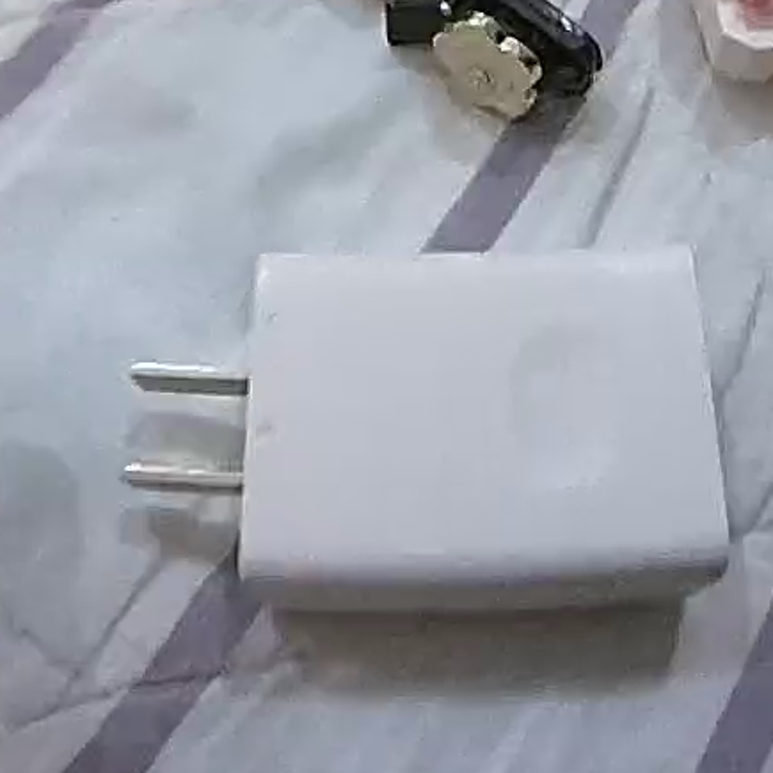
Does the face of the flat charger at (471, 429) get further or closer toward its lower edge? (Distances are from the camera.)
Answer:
closer
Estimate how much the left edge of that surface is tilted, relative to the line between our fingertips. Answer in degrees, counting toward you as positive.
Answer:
0
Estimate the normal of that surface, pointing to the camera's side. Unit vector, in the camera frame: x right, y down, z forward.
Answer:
(-0.01, -0.32, -0.95)
